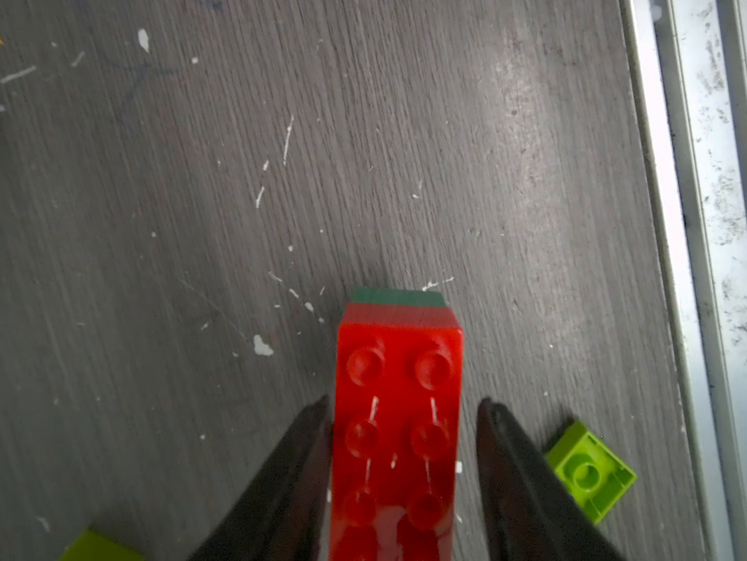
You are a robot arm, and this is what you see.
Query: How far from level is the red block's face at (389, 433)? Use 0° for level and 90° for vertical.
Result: 7 degrees.
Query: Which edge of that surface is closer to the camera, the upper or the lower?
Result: The upper edge.
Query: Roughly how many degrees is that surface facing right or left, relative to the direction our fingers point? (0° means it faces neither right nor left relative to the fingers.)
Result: 1 degree right.
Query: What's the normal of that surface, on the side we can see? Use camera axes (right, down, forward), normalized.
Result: (-0.05, 0.10, -0.99)
